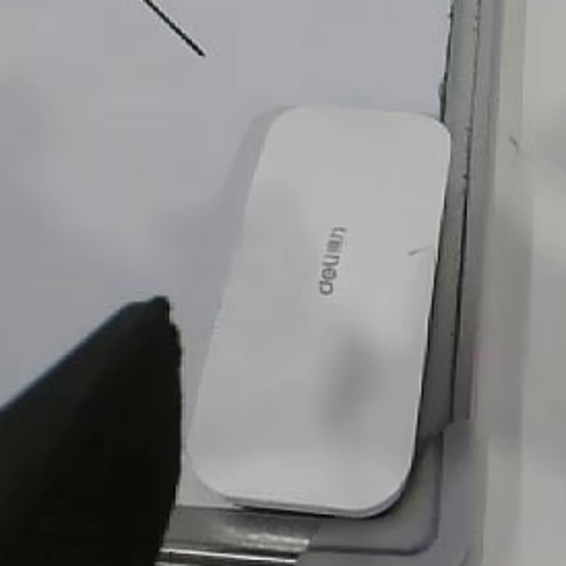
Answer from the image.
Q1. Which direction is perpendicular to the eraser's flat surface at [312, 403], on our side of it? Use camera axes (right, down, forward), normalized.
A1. [-0.14, -0.36, -0.92]

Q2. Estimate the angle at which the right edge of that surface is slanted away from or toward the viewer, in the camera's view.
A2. 7 deg toward the viewer

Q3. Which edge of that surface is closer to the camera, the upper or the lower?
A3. The lower edge

